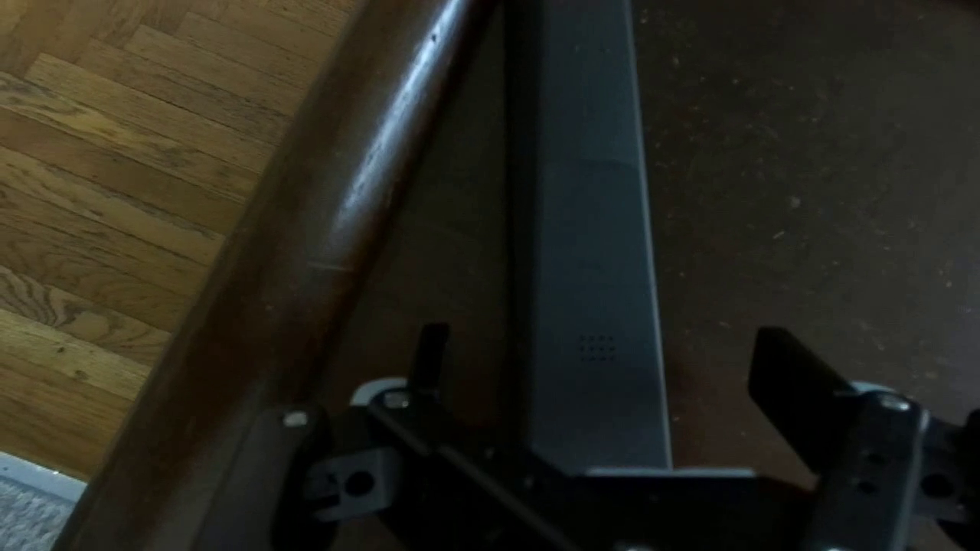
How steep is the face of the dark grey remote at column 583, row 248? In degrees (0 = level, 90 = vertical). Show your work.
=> Normal (right, down, forward): (0.08, -0.18, -0.98)
Up: (0.09, -0.20, -0.98)
Result: 1°.
